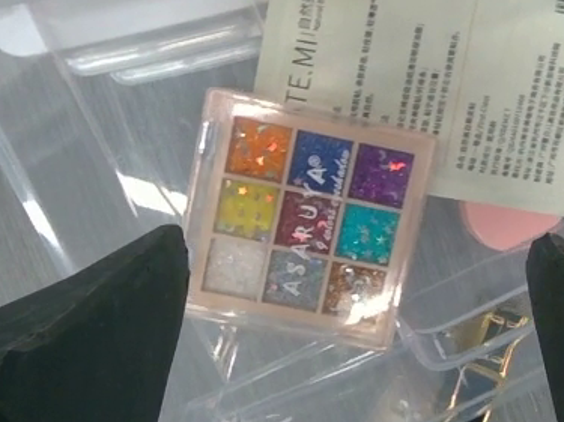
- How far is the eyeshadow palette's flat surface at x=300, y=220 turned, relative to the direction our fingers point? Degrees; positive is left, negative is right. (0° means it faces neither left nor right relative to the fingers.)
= -5
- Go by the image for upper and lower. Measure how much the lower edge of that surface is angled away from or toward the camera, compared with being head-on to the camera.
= 13 degrees away.
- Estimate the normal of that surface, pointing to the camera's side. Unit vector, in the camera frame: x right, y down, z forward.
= (-0.06, 0.21, -0.97)
